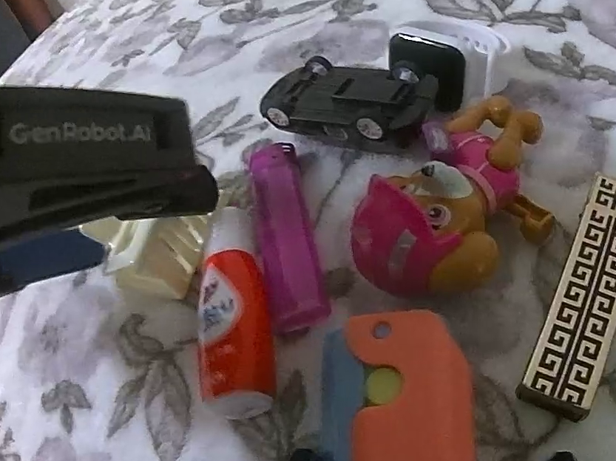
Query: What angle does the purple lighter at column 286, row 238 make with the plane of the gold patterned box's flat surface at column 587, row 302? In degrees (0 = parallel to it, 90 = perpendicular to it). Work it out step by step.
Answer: Ends: upper column 273, row 143; lower column 303, row 333
Axis, lower to upper (right, down, forward): (-0.16, -0.78, 0.61)
Other normal: (-0.36, -0.54, -0.76)
Result: 1°
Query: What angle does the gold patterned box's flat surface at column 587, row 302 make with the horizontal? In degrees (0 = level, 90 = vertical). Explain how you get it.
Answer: Normal (right, down, forward): (-0.36, -0.54, -0.76)
Up: (-0.33, -0.54, -0.78)
Result: 2°
